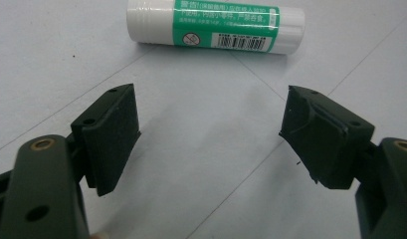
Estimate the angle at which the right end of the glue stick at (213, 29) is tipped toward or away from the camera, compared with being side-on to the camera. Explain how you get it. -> Ends: right (303, 33); left (127, 25)
Axis, left to right (right, down, forward): x=1.00, y=0.06, z=0.00
Result: 1° away.
